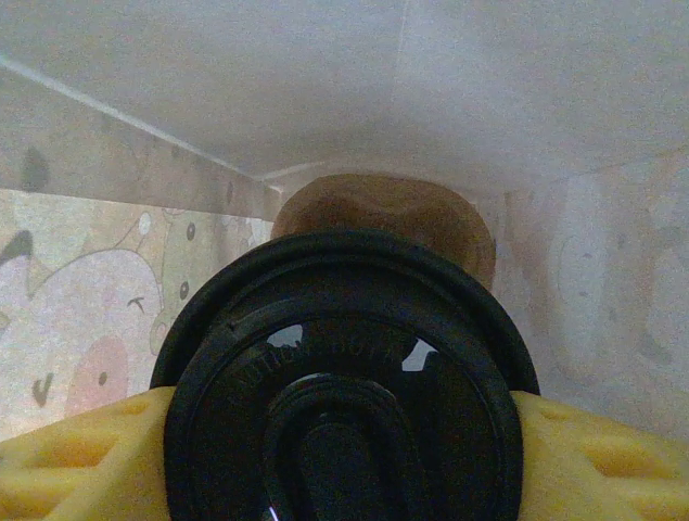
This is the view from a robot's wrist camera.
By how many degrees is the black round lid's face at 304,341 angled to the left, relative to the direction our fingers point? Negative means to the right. 0
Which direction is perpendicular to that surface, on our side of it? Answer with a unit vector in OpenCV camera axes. [0.00, 0.01, -1.00]
